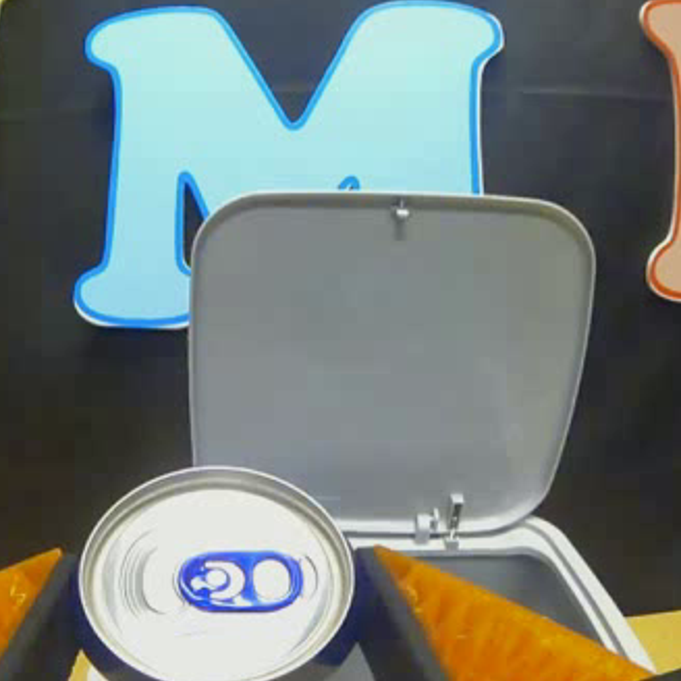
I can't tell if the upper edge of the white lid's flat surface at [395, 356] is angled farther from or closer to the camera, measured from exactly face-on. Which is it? Closer to the camera
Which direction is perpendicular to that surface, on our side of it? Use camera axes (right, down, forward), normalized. [-0.03, 0.34, -0.94]
